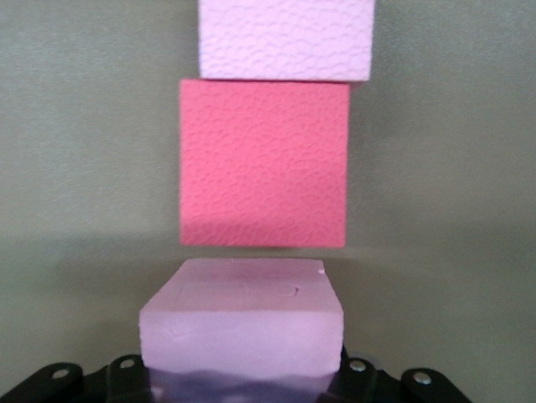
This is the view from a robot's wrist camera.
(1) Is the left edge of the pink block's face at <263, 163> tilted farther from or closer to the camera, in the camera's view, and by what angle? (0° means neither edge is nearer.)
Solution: 1° farther
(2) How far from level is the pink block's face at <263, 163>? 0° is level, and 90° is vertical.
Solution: 3°
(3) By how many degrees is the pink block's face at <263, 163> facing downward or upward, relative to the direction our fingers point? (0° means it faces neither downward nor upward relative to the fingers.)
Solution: 3° down
